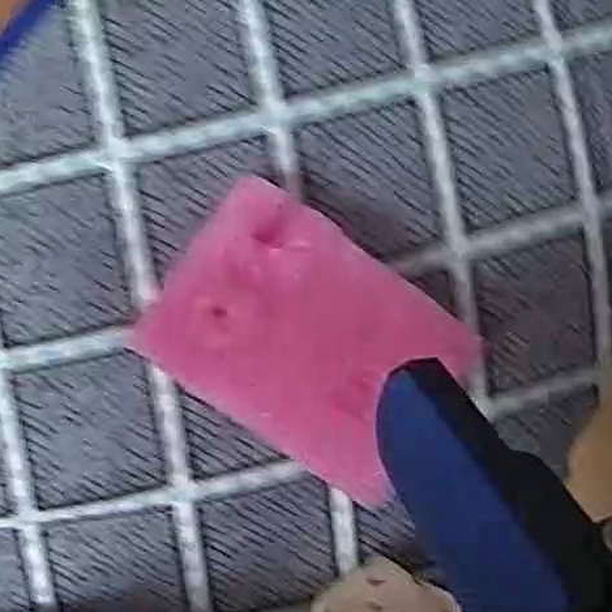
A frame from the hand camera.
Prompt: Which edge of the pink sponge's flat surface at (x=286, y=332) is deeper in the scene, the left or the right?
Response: the right edge

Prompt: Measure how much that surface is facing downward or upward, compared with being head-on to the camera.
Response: 9 degrees downward

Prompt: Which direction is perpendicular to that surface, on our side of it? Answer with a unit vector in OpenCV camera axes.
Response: (0.19, 0.12, -0.98)

